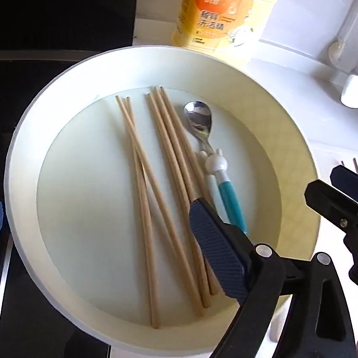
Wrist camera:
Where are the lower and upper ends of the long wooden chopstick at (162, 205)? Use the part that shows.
(201, 315) and (116, 95)
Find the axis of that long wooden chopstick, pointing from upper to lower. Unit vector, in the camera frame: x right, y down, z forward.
x=0.40, y=0.88, z=-0.26
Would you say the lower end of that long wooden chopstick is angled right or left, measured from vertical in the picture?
right
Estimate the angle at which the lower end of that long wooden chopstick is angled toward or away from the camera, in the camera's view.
toward by 14°
